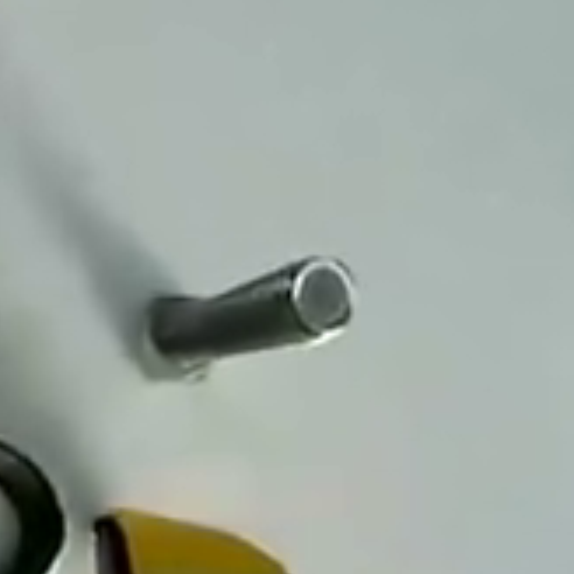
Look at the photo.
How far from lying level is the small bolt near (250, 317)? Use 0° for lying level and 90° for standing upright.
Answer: 89 degrees.
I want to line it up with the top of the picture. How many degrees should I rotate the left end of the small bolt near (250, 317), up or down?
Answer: Turn it 14 degrees up.
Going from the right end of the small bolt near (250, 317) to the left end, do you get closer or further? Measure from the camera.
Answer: Further.
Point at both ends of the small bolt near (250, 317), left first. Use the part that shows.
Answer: (144, 343) and (354, 289)
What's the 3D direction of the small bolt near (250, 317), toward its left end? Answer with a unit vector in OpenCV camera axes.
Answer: [-0.44, 0.13, 0.89]
